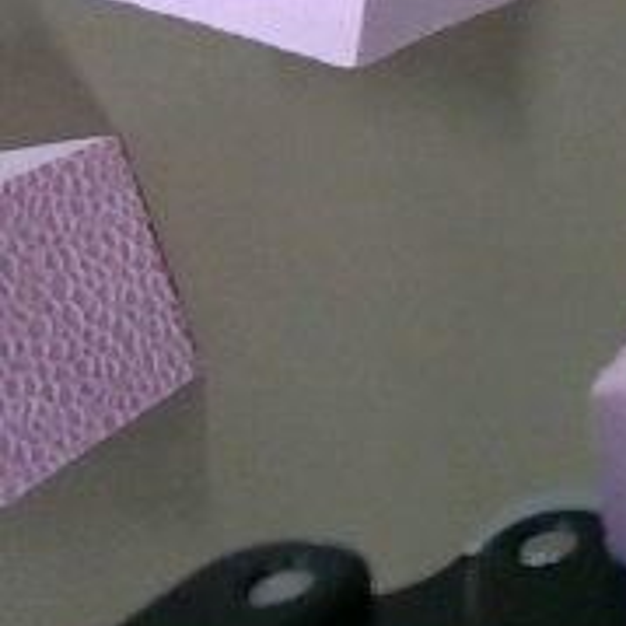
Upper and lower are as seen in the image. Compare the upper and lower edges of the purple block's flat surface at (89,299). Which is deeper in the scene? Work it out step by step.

Normal (right, down, forward): (0.78, -0.10, -0.61)
Result: The upper edge.

